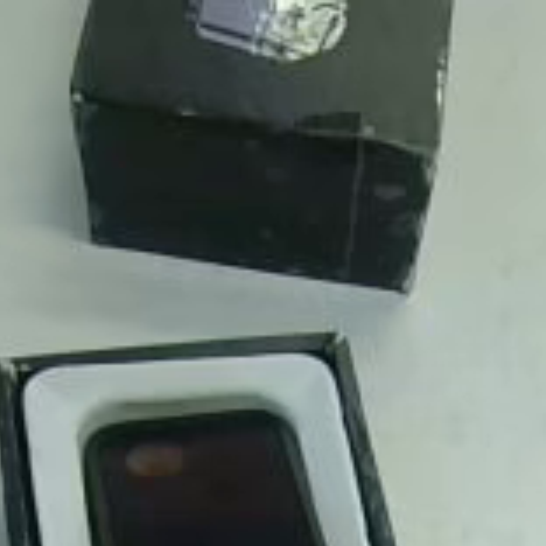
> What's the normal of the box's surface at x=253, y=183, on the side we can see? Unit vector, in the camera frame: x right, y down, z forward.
x=-0.14, y=0.63, z=-0.76
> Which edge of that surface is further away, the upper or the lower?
Lower.
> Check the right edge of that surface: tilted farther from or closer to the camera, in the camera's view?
Closer.
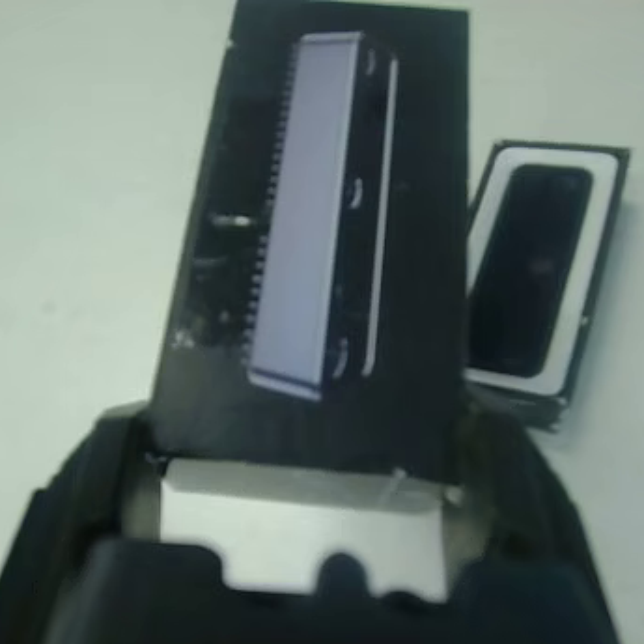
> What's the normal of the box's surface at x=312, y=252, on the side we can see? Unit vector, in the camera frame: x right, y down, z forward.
x=0.02, y=-0.49, z=-0.87
